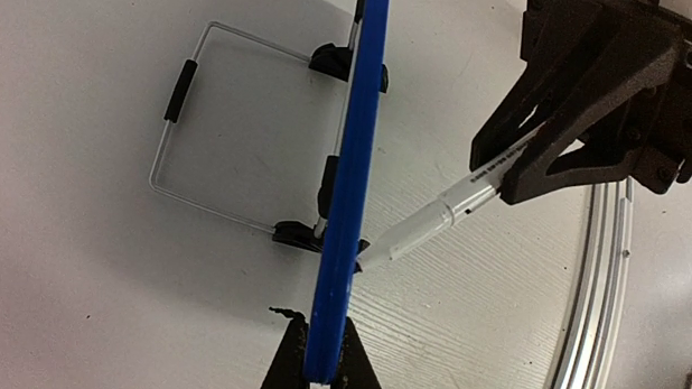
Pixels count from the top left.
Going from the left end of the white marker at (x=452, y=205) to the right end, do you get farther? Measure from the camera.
yep
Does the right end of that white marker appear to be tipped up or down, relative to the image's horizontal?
up
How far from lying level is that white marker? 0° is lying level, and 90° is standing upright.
18°
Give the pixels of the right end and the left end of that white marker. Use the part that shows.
(x=539, y=135) and (x=361, y=269)
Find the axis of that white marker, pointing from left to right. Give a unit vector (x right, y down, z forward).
x=0.84, y=-0.53, z=0.14
